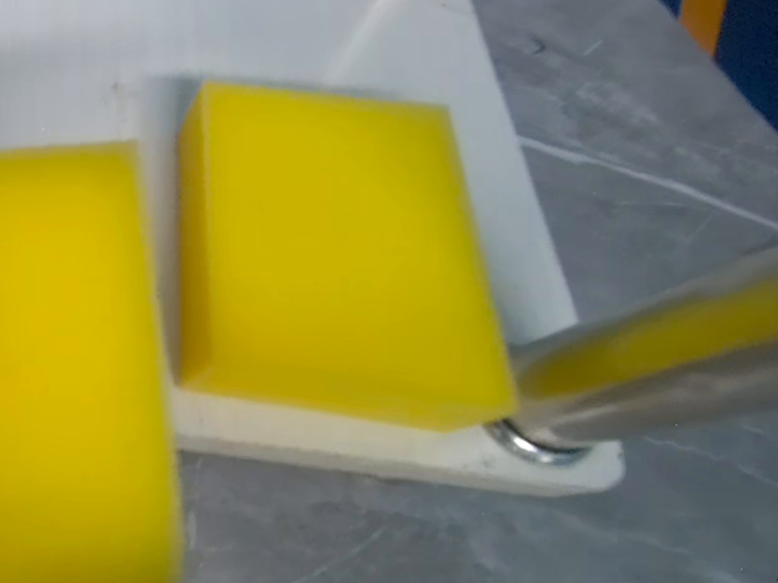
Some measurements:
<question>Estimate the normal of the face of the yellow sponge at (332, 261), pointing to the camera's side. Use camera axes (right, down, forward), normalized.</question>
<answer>x=0.52, y=-0.38, z=-0.77</answer>
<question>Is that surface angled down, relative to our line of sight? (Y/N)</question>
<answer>N</answer>
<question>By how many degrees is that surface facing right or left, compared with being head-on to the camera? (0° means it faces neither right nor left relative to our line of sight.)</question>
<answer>Right by 31 deg</answer>
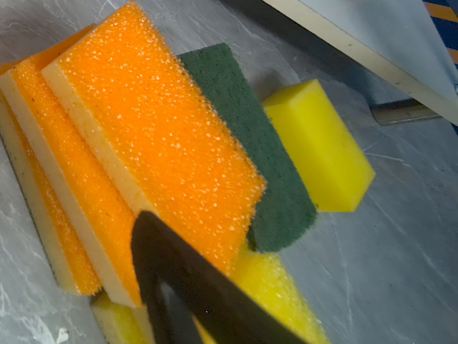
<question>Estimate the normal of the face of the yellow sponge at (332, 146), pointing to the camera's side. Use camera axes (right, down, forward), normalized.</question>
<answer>x=0.83, y=-0.14, z=-0.53</answer>
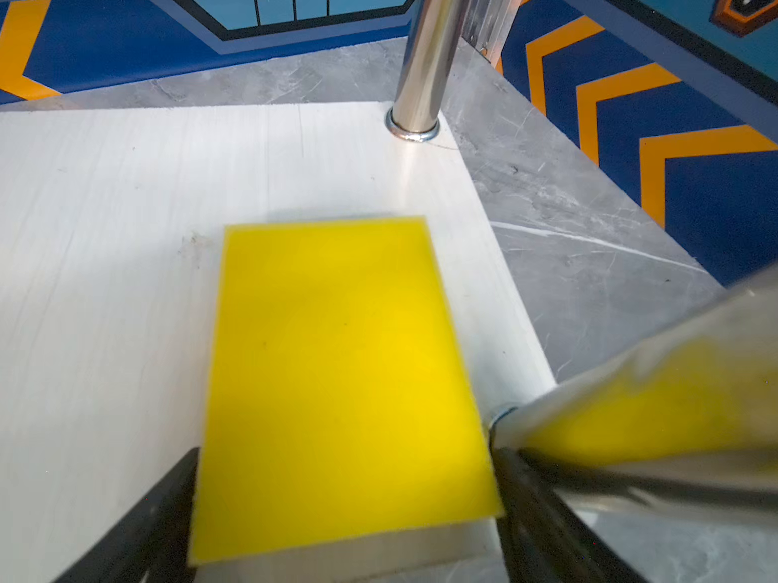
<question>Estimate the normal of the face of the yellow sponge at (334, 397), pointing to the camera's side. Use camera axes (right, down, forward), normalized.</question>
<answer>x=0.16, y=-0.48, z=-0.86</answer>
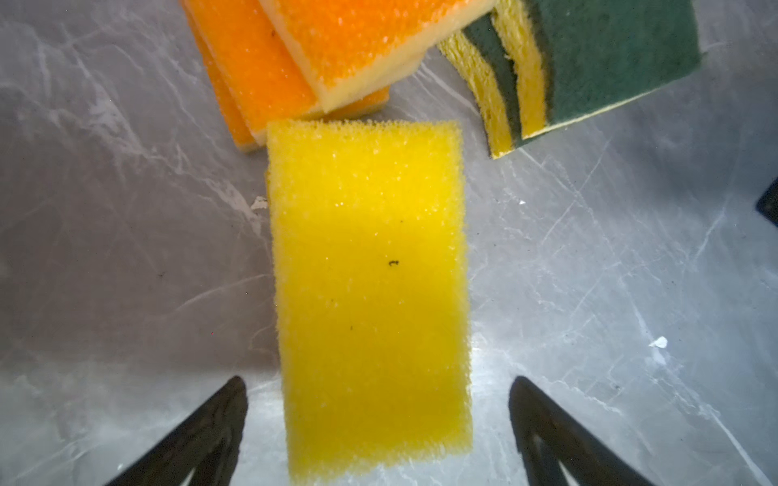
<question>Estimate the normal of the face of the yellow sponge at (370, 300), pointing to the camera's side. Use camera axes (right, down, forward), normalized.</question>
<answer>x=0.20, y=0.03, z=-0.98</answer>
